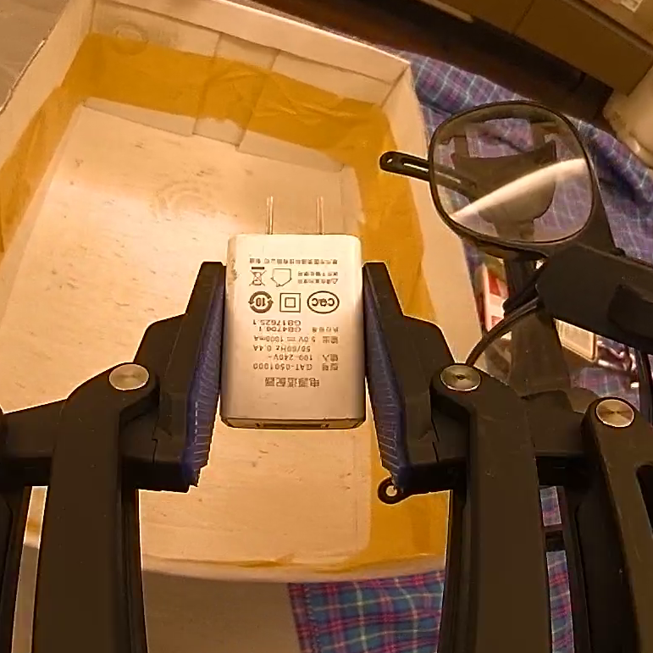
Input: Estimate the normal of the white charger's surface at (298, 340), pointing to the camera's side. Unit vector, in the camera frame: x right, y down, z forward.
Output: (0.08, -0.19, -0.98)
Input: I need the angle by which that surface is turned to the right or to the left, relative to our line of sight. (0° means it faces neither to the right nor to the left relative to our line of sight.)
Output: To the right by 2 deg
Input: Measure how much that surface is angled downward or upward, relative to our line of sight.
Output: Upward by 9 deg
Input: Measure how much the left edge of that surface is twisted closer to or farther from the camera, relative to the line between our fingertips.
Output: 0 deg
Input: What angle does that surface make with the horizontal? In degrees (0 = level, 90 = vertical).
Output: 22 deg
